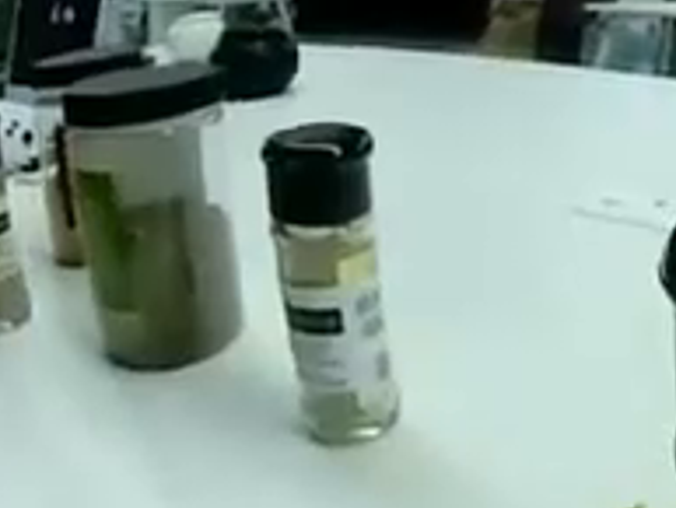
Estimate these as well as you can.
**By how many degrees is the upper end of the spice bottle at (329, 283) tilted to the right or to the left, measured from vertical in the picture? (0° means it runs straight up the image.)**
left by 6°

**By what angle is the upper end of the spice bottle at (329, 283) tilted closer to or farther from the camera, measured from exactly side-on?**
closer by 21°

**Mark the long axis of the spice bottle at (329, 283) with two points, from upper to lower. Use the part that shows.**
(319, 124) and (355, 440)

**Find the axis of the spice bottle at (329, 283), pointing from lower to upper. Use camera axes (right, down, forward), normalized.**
[-0.08, -0.95, -0.31]

